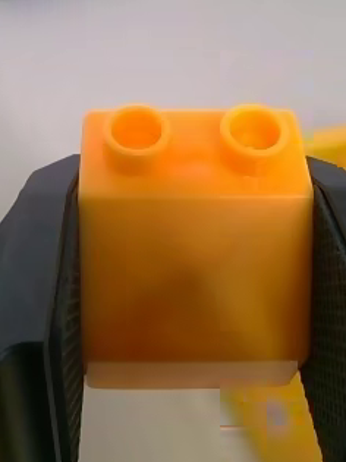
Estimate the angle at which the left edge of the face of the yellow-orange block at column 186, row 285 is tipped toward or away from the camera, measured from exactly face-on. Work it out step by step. Normal (right, down, forward): (0.04, 0.32, -0.95)
Result: toward the camera by 4°
